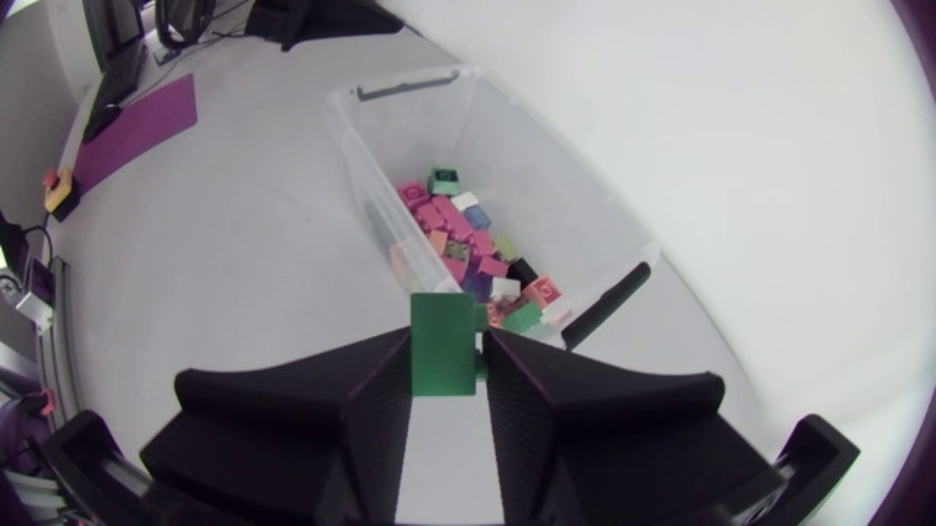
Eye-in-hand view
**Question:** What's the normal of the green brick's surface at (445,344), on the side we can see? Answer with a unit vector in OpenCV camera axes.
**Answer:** [0.06, -0.20, -0.98]

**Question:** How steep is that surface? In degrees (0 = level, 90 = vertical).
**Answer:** 20°

